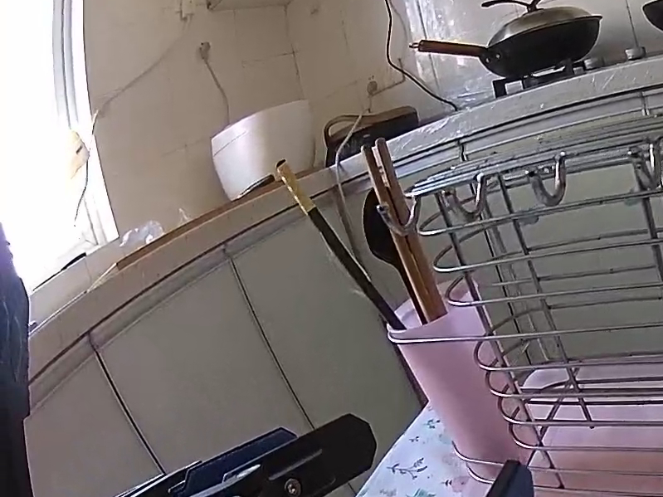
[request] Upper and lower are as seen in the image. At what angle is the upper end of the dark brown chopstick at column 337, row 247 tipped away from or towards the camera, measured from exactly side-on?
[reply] 2 deg towards
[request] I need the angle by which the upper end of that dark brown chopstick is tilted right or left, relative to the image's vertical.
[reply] 37 deg left
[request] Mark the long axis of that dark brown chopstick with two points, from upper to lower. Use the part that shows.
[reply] column 278, row 162 and column 402, row 329
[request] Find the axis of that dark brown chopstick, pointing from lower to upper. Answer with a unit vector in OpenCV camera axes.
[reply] x=-0.63, y=-0.77, z=-0.04
